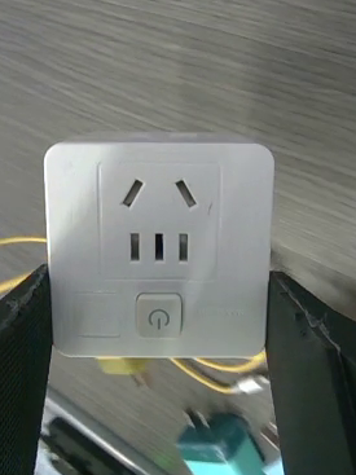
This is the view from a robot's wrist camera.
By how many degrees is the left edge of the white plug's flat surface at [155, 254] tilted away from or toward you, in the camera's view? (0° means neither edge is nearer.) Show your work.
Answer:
Normal (right, down, forward): x=-0.06, y=0.26, z=-0.96
Result: Away by 6°.
